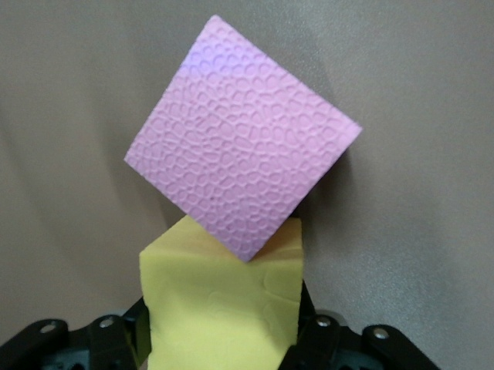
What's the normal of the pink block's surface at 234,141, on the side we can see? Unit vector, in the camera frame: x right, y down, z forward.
x=-0.25, y=0.18, z=-0.95
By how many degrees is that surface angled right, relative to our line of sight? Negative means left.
-17
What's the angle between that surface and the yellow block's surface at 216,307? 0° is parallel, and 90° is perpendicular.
5 deg.
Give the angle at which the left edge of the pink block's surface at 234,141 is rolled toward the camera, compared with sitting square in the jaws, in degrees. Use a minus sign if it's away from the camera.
-14
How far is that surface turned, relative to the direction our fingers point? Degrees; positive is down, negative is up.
6
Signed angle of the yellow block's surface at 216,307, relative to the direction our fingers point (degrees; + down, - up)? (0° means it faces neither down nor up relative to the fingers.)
8
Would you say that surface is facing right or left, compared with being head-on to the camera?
Left.
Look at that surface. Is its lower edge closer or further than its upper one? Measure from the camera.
Further.
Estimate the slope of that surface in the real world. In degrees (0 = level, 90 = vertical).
5 deg.
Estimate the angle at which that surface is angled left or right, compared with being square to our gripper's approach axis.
9 deg left.
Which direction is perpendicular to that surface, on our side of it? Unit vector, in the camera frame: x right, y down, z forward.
x=-0.17, y=0.22, z=-0.96
